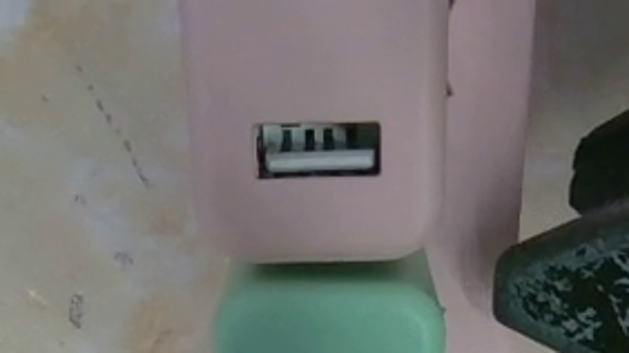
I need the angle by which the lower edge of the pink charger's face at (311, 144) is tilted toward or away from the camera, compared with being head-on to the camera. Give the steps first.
Normal (right, down, forward): x=-0.02, y=0.12, z=-0.99
Result: Away by 5°.
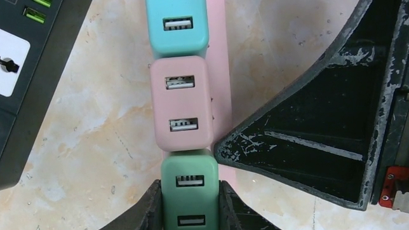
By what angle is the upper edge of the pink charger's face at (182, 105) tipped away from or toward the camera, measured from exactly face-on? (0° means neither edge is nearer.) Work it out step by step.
Normal (right, down, forward): x=0.08, y=-0.04, z=-1.00
Result: Away by 4°.
